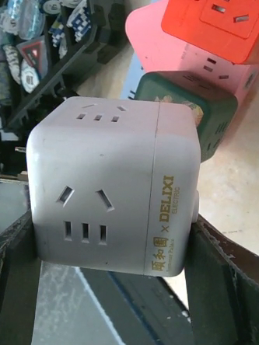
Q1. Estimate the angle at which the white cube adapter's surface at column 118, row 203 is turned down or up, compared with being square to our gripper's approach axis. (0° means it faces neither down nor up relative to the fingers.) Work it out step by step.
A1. Normal (right, down, forward): (-0.08, 0.41, -0.91)
Fingers: (-0.01, -0.77, 0.64)
Result: Up by 26°

